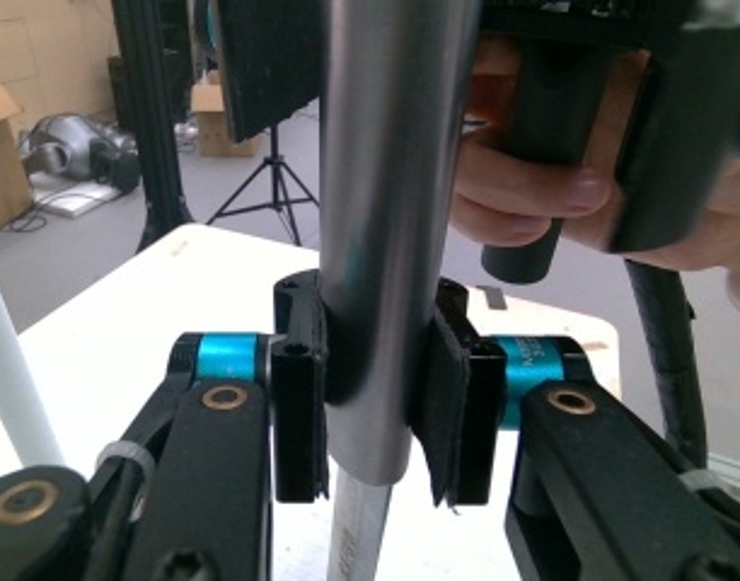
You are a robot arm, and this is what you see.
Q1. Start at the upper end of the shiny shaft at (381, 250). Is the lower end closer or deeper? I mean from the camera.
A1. deeper

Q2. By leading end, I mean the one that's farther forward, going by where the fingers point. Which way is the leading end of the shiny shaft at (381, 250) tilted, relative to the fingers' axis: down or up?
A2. down

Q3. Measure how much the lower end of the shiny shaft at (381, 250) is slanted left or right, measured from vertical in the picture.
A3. left by 6 deg

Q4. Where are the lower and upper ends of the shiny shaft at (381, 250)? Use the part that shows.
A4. (357, 483) and (407, 0)

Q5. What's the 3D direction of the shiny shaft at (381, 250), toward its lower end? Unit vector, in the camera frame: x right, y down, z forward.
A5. x=-0.08, y=0.82, z=0.57

